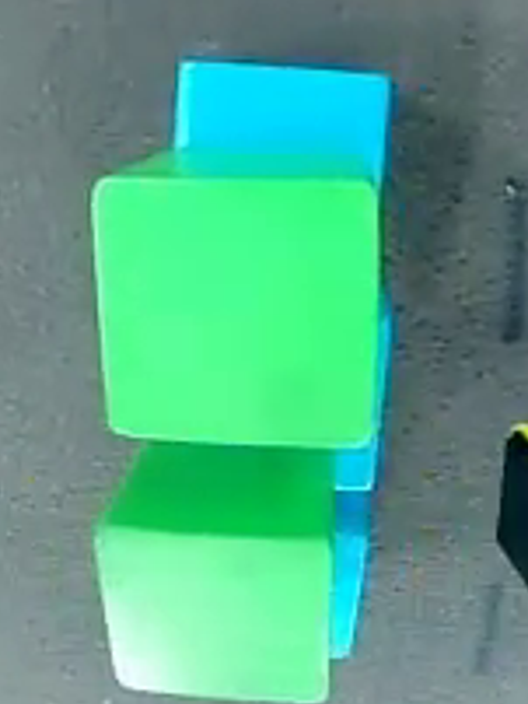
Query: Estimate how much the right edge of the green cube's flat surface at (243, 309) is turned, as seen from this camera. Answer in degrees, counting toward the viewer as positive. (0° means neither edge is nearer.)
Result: 7
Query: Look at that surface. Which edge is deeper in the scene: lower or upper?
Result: lower
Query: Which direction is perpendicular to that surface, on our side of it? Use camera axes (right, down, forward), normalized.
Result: [-0.09, 0.36, -0.93]
